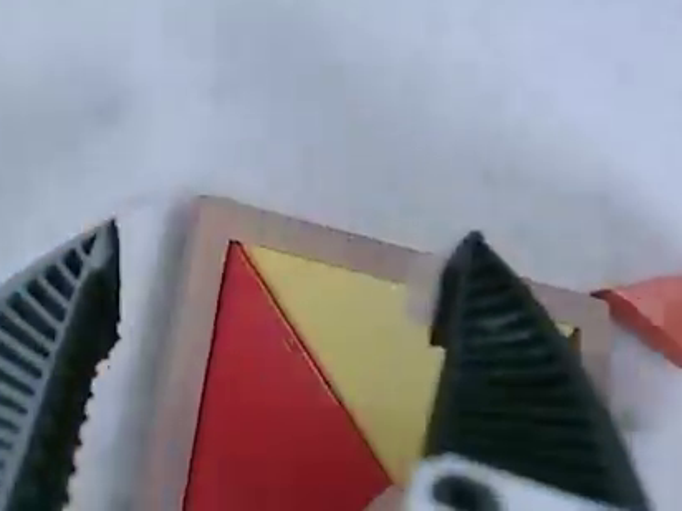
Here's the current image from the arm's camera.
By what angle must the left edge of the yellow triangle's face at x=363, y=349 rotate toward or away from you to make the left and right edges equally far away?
Turn it 26 degrees away from me
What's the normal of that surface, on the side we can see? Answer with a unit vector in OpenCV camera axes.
x=0.41, y=-0.13, z=-0.90
